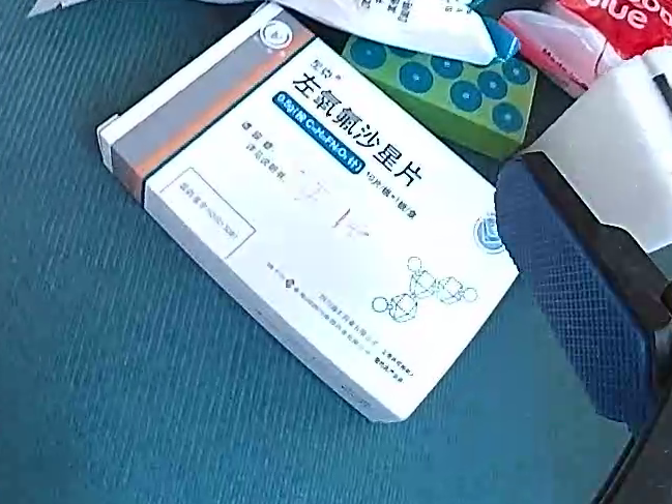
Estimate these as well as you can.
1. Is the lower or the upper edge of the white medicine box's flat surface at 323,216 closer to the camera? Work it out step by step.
Normal (right, down, forward): [0.25, -0.23, -0.94]
Result: Lower.
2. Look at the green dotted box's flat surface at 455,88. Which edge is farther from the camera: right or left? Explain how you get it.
Normal (right, down, forward): [0.24, -0.23, -0.94]
Result: Right.
